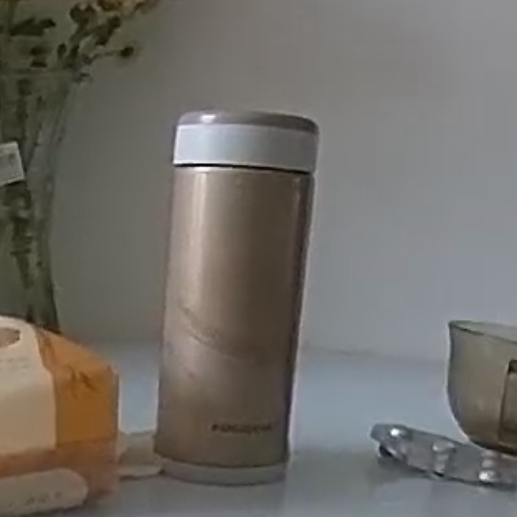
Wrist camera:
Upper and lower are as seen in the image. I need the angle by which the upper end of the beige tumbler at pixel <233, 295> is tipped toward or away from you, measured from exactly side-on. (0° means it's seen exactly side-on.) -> 4° toward me
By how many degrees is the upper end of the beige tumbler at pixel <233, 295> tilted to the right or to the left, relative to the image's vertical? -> 5° to the right
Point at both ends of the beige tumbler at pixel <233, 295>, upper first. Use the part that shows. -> <252, 112> and <217, 483>
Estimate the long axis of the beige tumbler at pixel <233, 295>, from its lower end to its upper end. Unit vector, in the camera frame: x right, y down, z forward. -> x=0.09, y=-1.00, z=-0.03
